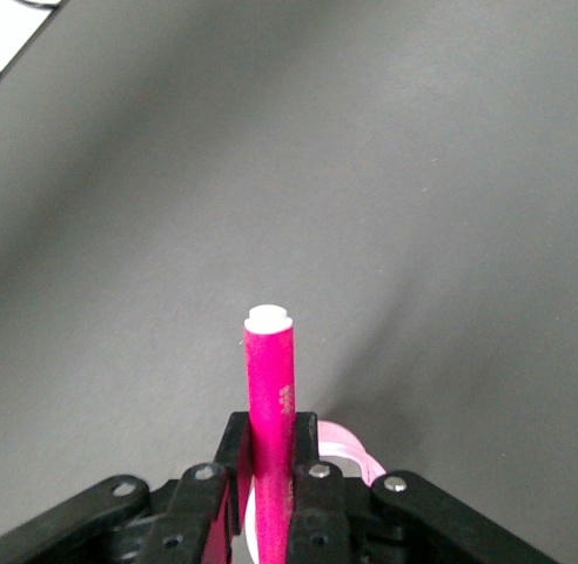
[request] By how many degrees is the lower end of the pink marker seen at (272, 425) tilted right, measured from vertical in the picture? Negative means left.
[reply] 1
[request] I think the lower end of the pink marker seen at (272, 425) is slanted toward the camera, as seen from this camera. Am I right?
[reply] No.
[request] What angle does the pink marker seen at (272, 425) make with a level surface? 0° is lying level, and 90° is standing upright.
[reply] 17 degrees.
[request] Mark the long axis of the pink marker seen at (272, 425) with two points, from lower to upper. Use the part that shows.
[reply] (274, 563) and (270, 304)
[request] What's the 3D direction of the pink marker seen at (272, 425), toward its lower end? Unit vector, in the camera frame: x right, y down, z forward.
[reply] (0.00, 0.99, 0.14)
